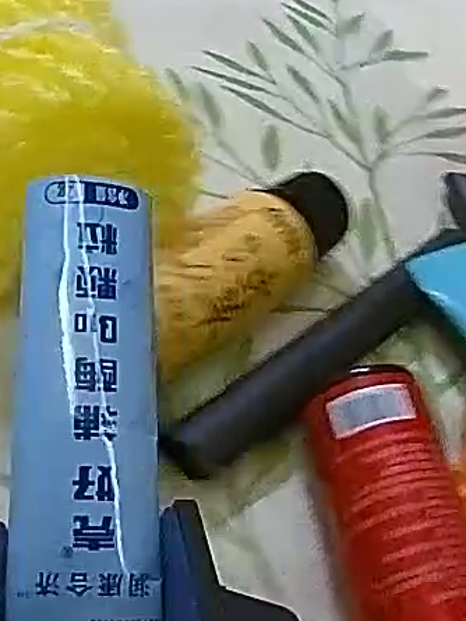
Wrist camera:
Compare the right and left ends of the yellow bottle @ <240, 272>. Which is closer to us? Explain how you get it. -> Ends: left <145, 359>; right <333, 184>
Axis, right to left (right, down, forward): (-0.55, 0.53, -0.64)
Result: Left.
